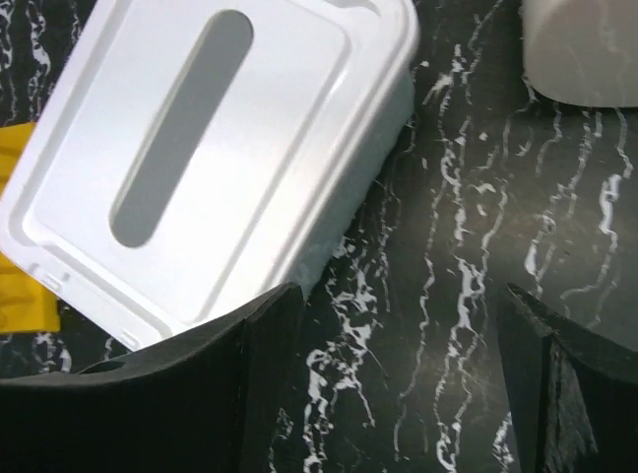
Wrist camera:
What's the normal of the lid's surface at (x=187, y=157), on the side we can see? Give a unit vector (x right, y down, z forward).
x=-0.40, y=-0.01, z=-0.92

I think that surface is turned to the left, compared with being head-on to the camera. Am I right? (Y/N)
Y

